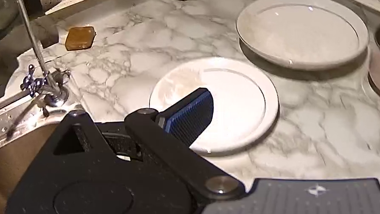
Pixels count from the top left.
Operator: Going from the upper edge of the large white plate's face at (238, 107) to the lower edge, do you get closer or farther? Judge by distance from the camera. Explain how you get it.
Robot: Normal (right, down, forward): x=-0.20, y=-0.64, z=-0.74
Result: Closer.
